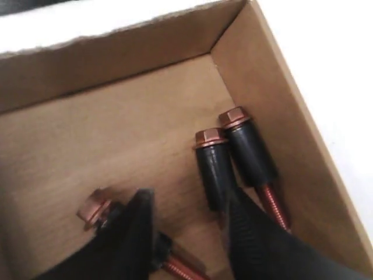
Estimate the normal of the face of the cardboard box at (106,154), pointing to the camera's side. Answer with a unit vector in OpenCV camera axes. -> [0.27, -0.15, -0.95]
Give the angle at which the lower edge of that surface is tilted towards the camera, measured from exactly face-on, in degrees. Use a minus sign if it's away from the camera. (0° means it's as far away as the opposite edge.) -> 6
